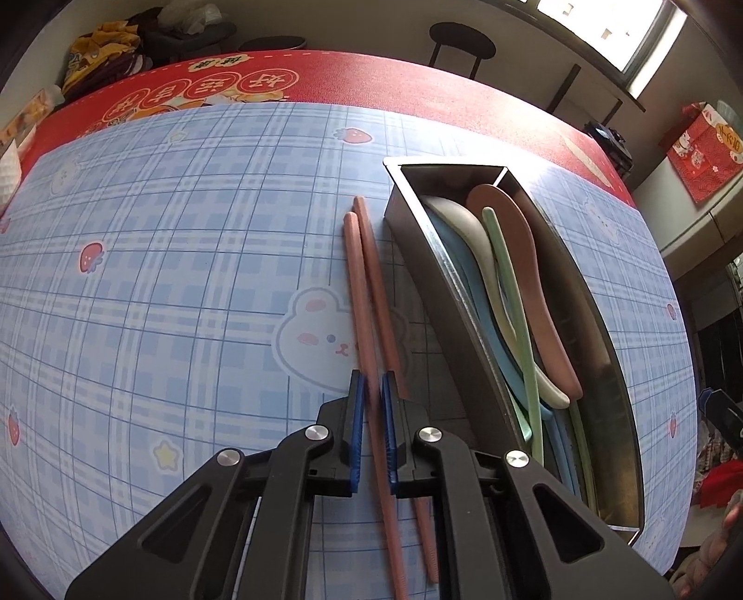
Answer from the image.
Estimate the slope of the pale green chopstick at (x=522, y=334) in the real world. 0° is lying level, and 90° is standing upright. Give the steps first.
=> Ends: upper (x=485, y=207); lower (x=538, y=465)
Axis, lower to upper (right, down, forward): (-0.13, -0.95, 0.29)
Up: (0.18, -0.41, -0.90)
Result: 6°
